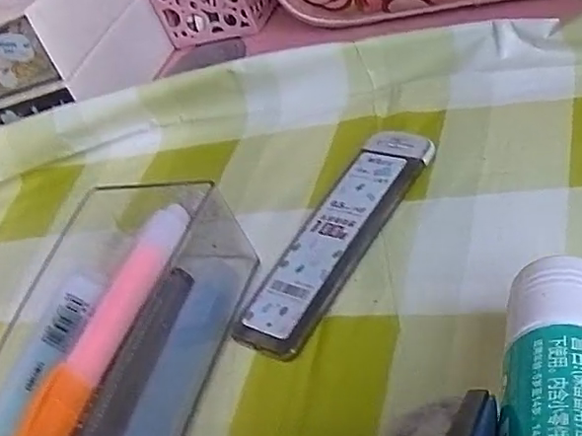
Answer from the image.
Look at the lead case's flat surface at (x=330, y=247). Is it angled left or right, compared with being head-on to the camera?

Left

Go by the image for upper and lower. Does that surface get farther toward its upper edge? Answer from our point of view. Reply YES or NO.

YES

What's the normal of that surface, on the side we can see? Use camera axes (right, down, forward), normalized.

x=-0.40, y=-0.66, z=-0.64

